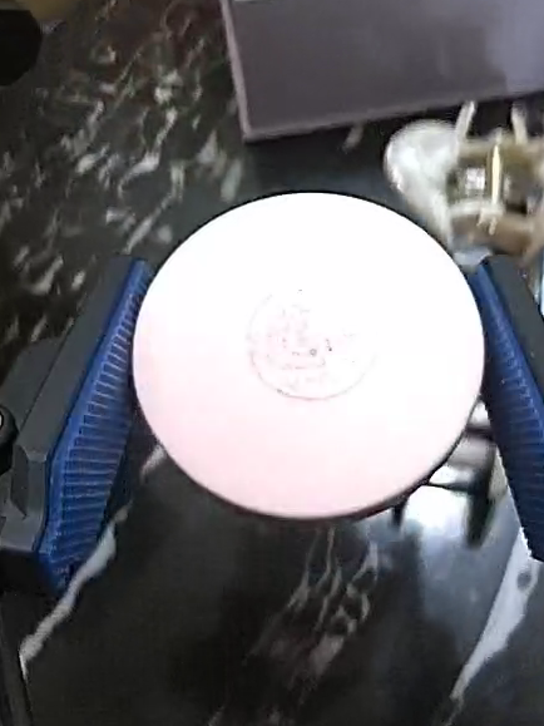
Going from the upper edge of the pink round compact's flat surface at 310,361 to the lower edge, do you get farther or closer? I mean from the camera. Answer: closer
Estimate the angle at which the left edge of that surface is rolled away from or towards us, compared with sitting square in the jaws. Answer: away by 2°
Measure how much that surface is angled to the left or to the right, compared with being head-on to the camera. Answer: left by 3°
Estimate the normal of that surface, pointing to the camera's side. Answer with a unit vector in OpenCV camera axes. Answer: (-0.09, -0.27, -0.96)
